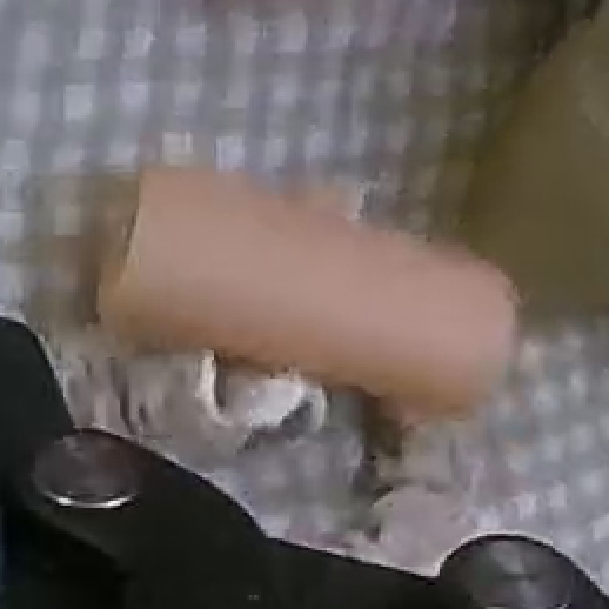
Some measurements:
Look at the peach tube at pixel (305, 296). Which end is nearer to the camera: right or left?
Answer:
The left end.
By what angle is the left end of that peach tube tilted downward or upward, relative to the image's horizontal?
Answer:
18° upward.
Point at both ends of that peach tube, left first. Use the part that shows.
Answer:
(96, 225) and (514, 363)
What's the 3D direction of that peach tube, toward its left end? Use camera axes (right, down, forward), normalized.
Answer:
[-0.86, -0.30, -0.41]
